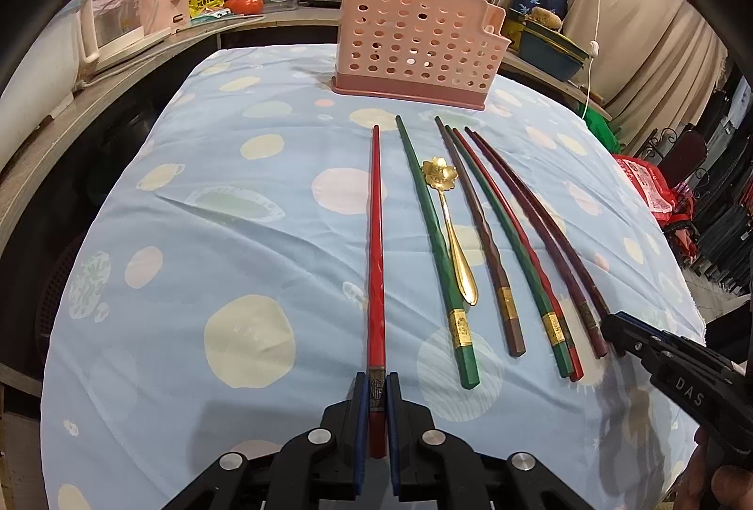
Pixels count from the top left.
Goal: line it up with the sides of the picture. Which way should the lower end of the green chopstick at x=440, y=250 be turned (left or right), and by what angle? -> Turn it 15 degrees left
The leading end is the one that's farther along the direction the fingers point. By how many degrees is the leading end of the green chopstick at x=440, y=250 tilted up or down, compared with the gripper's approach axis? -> 49 degrees up
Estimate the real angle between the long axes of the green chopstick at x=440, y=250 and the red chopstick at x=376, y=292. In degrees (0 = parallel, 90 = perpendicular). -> 6 degrees
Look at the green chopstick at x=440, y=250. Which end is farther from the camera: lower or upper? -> The upper end
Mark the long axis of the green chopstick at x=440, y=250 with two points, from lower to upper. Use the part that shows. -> x=471, y=388 and x=397, y=116
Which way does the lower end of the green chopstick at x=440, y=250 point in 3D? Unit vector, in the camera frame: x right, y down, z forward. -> x=0.10, y=0.81, z=-0.58
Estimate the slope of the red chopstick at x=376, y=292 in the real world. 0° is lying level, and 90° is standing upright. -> 1 degree
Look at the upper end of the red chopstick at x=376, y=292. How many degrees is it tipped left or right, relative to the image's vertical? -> 0 degrees
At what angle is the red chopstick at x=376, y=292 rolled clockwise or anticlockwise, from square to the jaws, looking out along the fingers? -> 0 degrees
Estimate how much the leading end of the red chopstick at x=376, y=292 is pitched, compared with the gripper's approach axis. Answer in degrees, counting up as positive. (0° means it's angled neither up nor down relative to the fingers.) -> 48
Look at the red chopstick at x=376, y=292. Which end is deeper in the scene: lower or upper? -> The upper end
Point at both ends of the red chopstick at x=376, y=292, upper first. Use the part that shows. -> x=375, y=125 and x=376, y=458
